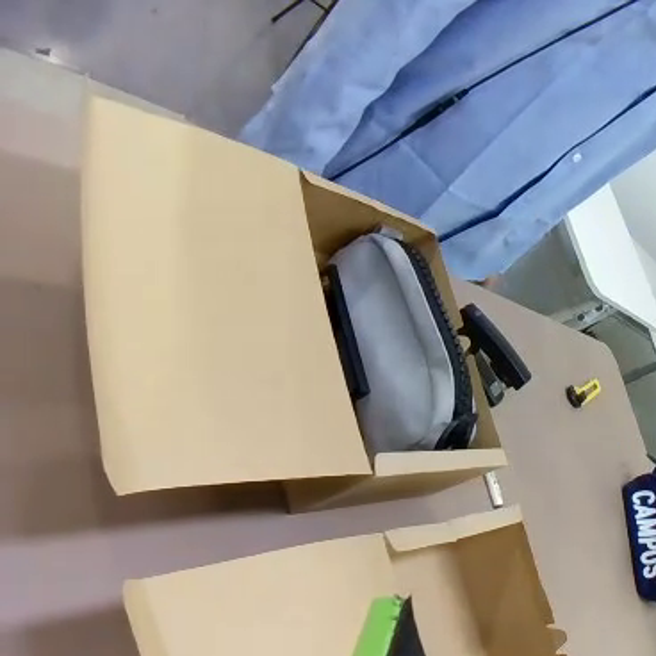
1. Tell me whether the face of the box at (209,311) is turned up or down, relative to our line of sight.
up
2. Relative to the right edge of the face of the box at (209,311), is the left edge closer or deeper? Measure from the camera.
closer
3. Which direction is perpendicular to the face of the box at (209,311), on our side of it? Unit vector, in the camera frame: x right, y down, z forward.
x=0.69, y=-0.42, z=-0.59
